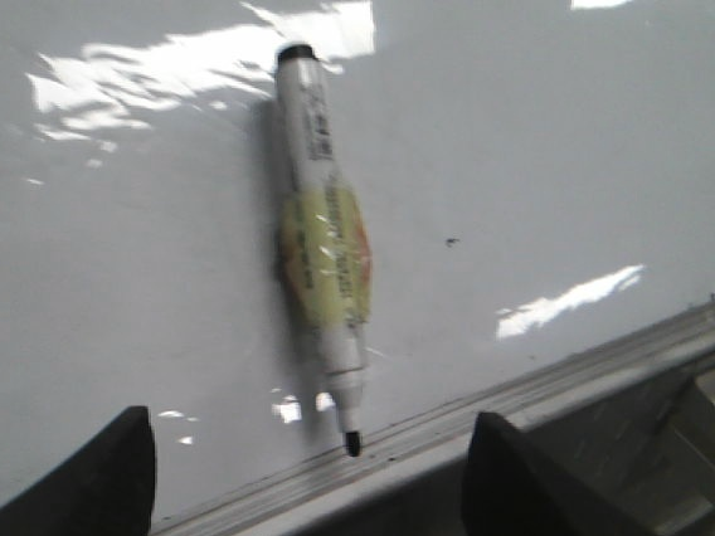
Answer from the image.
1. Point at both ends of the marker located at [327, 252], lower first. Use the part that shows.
[359, 455] and [294, 44]
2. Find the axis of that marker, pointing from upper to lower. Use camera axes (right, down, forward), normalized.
x=0.16, y=0.98, z=-0.09
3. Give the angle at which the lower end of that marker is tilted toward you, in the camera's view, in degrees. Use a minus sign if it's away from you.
8
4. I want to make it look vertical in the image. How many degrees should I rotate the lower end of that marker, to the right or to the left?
turn it 9° to the left
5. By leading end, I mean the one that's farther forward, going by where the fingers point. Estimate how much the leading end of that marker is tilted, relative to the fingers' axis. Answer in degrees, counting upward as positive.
64
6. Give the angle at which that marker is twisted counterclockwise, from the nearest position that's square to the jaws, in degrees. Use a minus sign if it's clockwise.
12
